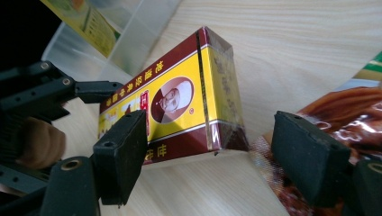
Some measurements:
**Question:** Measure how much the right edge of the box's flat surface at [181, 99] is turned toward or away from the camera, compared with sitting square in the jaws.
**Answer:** 41 degrees toward the camera

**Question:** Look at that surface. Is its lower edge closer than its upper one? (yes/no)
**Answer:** yes

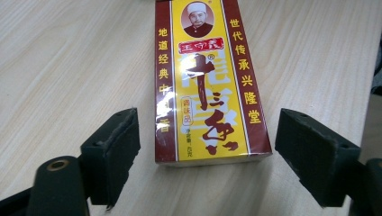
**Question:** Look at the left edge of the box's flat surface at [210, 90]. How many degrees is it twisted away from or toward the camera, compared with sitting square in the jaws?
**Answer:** 6 degrees away from the camera

